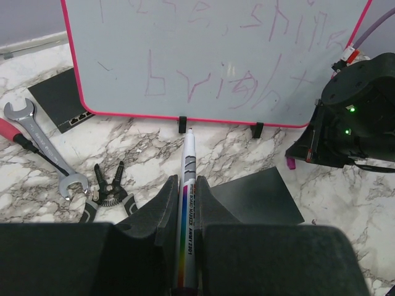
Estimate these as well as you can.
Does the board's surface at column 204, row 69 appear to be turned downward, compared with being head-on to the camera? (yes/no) yes
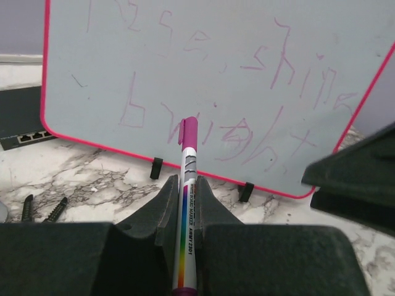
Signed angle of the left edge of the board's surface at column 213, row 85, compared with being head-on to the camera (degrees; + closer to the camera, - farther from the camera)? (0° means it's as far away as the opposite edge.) 3
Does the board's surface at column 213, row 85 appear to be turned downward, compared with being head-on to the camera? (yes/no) yes
